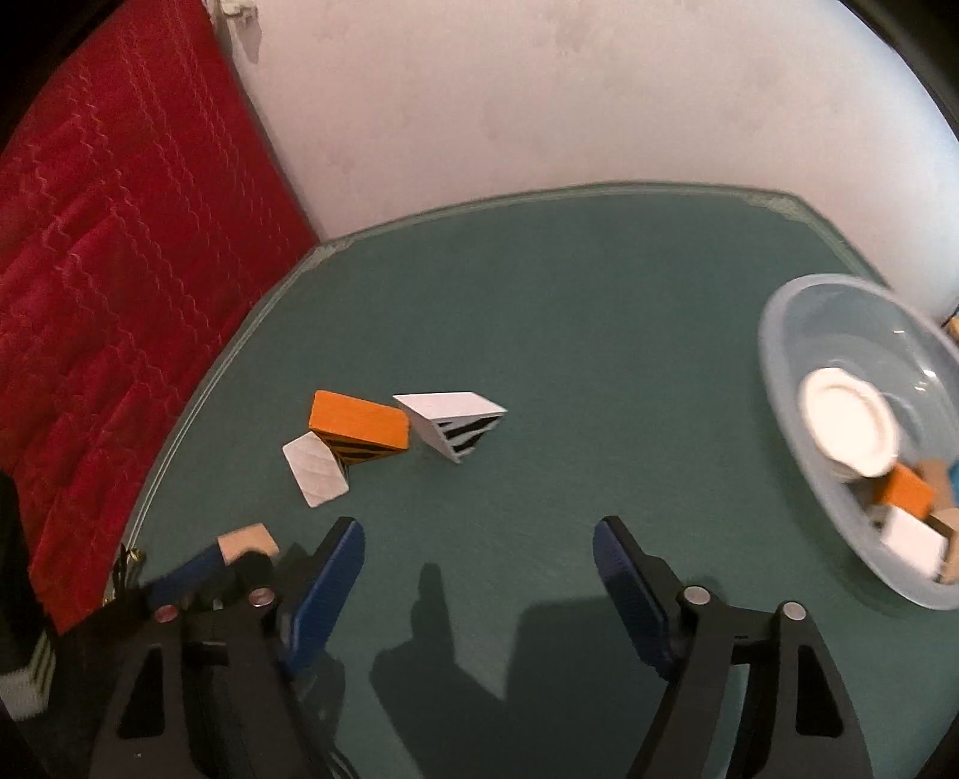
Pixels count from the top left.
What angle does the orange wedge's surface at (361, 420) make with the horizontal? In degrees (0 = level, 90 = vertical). 51°
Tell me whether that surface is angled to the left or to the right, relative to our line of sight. to the right
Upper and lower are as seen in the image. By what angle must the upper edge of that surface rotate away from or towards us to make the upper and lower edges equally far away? turn it towards us by 21°
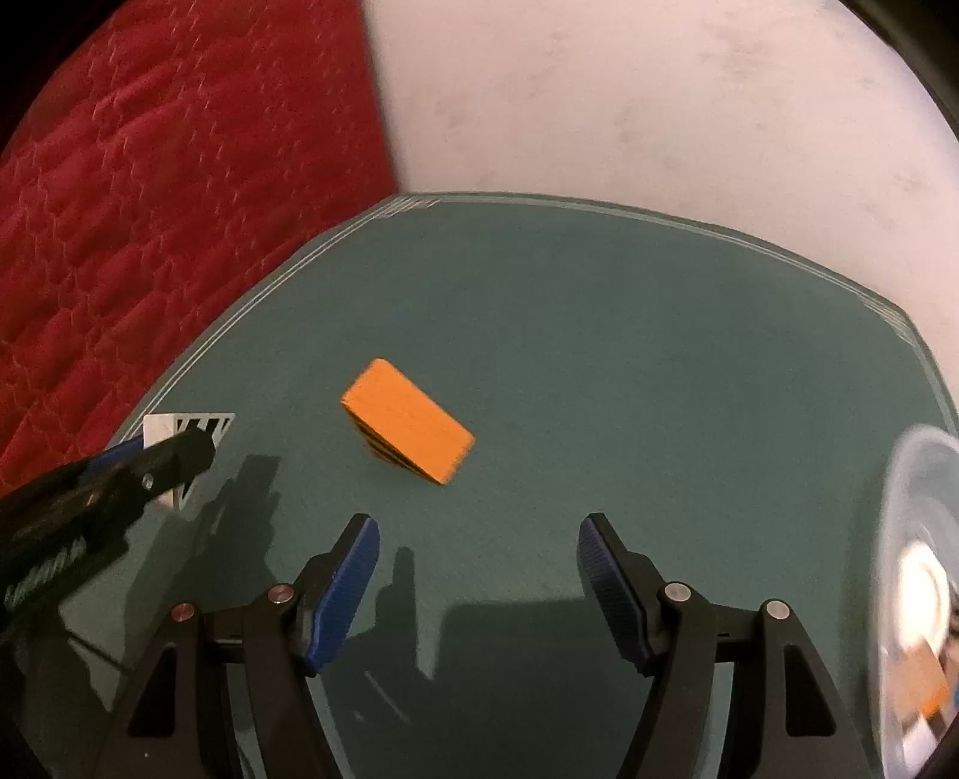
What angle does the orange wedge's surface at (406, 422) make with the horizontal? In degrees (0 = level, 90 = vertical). 48°
